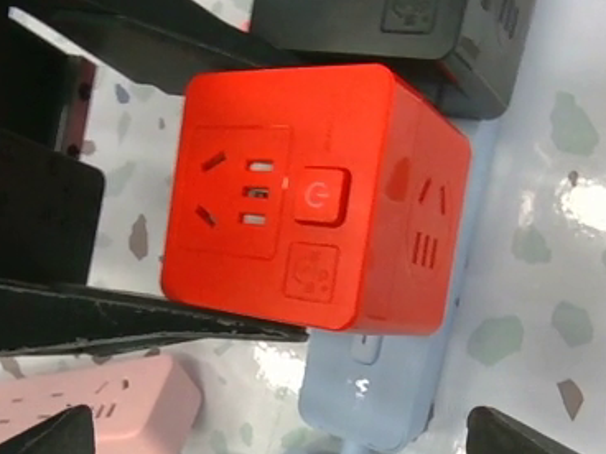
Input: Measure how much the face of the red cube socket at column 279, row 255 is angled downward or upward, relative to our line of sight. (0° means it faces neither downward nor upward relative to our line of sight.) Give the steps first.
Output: Normal (right, down, forward): (-0.49, -0.14, -0.86)
Result: Up by 7°
